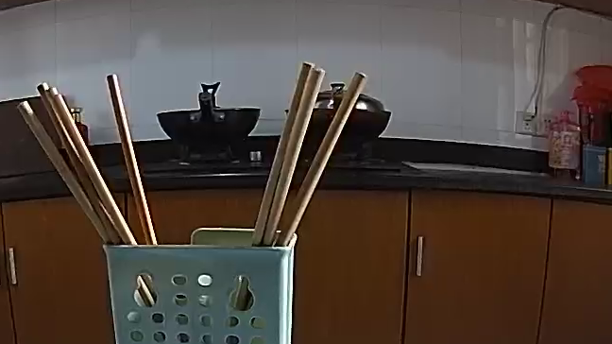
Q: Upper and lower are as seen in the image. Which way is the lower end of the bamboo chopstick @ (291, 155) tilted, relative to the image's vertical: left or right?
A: Left
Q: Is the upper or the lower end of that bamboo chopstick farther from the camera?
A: The lower end
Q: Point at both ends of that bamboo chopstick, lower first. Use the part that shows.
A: (266, 245) and (316, 66)
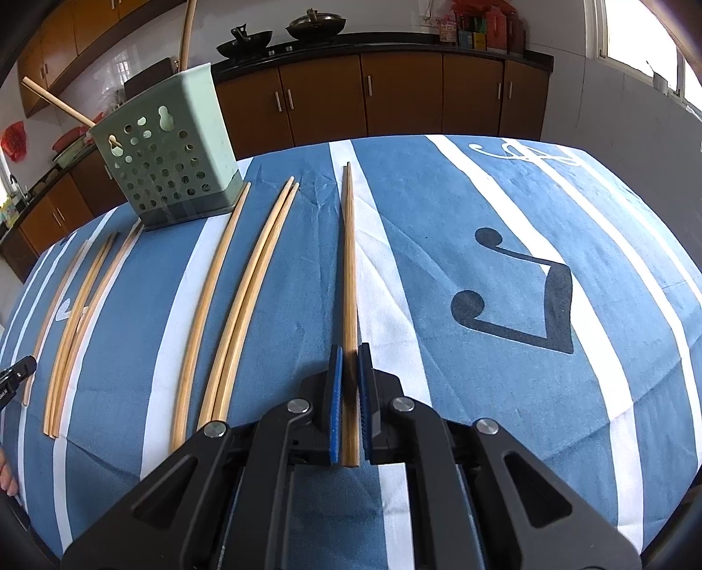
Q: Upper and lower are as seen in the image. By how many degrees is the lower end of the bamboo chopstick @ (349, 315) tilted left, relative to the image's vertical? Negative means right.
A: 0
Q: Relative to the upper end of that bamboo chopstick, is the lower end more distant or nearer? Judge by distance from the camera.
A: Nearer
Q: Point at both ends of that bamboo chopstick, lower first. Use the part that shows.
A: (350, 467) and (349, 162)
